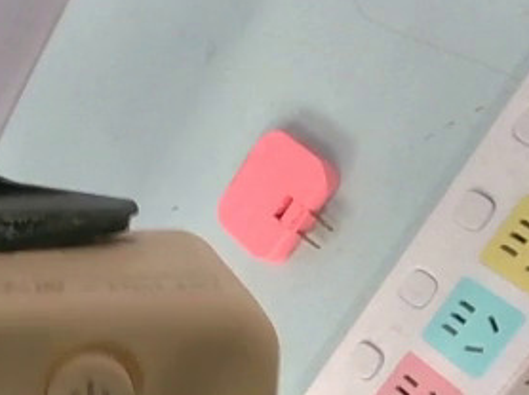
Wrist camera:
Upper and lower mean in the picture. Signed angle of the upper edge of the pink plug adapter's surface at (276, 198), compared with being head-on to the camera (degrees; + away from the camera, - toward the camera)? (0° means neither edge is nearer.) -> 16
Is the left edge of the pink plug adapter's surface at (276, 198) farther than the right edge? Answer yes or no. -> Yes.
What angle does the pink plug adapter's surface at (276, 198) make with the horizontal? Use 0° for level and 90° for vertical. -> 2 degrees.
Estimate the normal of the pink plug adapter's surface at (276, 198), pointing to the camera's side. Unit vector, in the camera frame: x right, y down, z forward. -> [-0.57, -0.22, -0.79]
